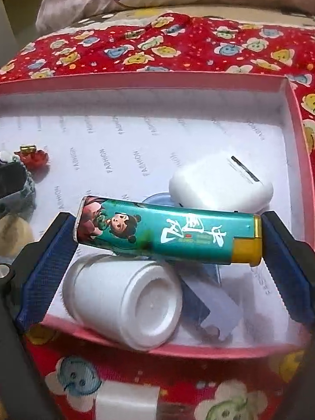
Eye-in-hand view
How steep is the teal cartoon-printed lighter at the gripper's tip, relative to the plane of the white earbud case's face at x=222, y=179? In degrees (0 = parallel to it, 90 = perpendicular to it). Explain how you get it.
Ends: right x=264, y=243; left x=77, y=216
Axis, left to right (right, down, forward): x=0.98, y=0.15, z=-0.10
Other normal: x=0.15, y=-0.52, z=-0.84
Result: 9°

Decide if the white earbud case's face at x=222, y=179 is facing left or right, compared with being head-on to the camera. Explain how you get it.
Normal (right, down, forward): x=0.15, y=-0.52, z=-0.84
Result: right

